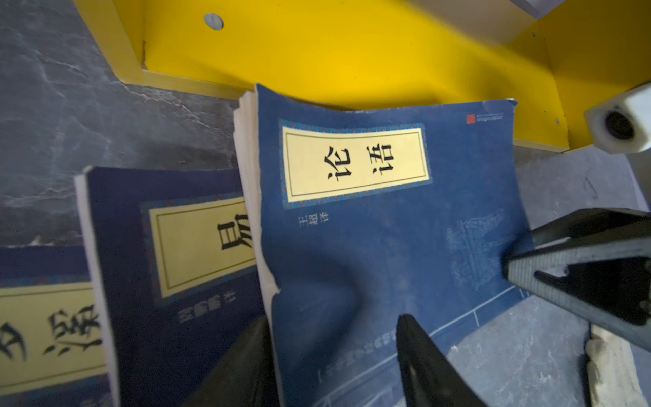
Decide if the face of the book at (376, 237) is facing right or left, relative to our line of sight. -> Right.
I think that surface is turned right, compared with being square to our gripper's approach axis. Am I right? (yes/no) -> Yes.
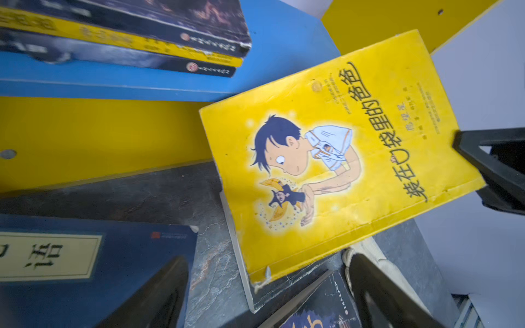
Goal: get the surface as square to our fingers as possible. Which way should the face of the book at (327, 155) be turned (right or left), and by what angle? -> Turn it 1 deg right.
